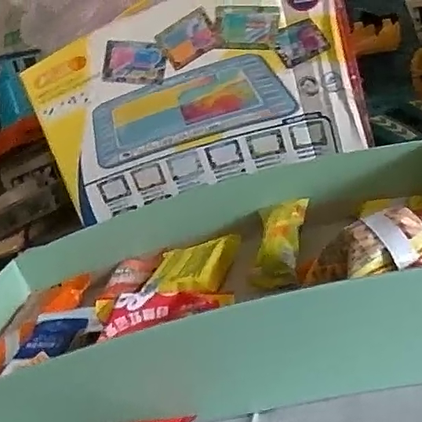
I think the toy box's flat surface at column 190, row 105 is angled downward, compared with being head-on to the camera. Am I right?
Yes
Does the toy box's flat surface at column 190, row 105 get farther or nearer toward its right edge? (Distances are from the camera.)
Nearer
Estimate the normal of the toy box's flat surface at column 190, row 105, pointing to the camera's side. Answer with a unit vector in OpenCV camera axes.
x=-0.26, y=0.40, z=-0.88
